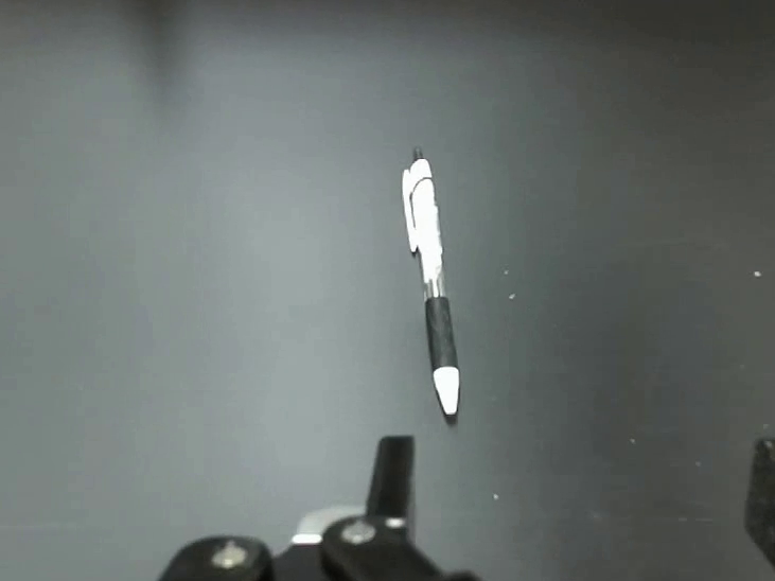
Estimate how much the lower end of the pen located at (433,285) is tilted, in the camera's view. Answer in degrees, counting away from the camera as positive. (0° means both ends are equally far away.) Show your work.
Ends: lower (452,415); upper (412,149)
Axis, upper to lower (right, down, forward): x=0.11, y=0.86, z=-0.49
Result: -30
